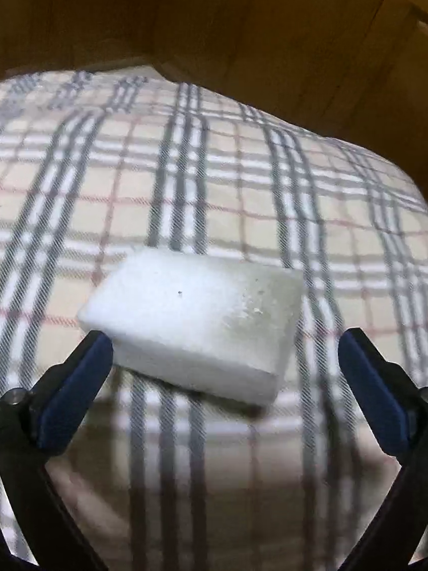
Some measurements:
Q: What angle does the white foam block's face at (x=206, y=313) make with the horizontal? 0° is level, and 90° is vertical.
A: 17°
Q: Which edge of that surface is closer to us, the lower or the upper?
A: the lower edge
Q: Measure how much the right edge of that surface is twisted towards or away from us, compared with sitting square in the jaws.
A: away from us by 2°
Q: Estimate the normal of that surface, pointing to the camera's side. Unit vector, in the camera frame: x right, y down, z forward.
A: x=0.03, y=-0.63, z=-0.78
